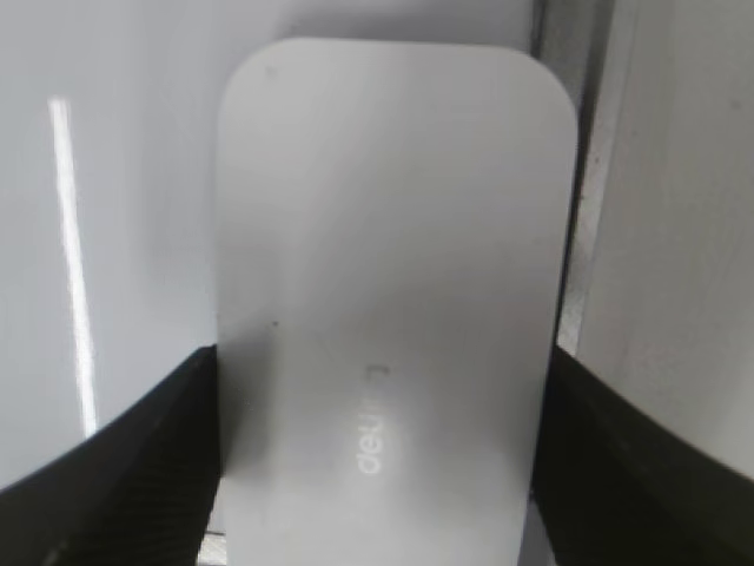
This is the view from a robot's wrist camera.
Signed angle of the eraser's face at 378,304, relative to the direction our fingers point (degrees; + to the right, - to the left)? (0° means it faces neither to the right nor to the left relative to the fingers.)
-5
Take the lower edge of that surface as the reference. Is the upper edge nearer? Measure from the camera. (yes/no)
Yes.
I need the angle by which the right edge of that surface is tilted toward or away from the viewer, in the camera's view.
Toward the viewer by 3 degrees.
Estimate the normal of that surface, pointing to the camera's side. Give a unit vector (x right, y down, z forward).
x=-0.06, y=0.25, z=-0.97
